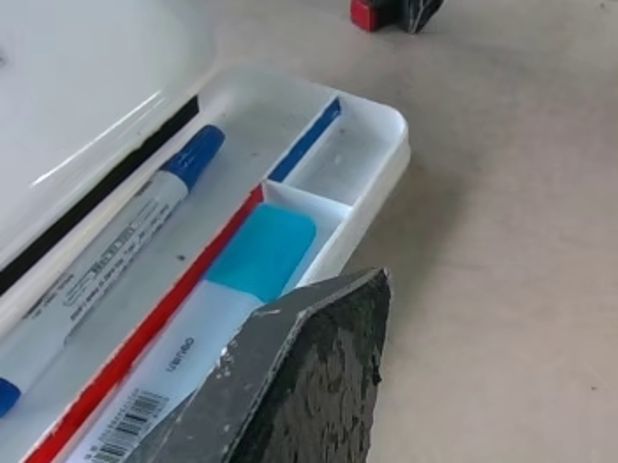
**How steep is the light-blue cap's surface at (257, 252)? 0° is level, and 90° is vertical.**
2°

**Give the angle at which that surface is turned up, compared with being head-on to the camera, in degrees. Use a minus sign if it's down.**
42

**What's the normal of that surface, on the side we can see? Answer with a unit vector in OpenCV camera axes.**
[-0.06, -0.68, -0.73]

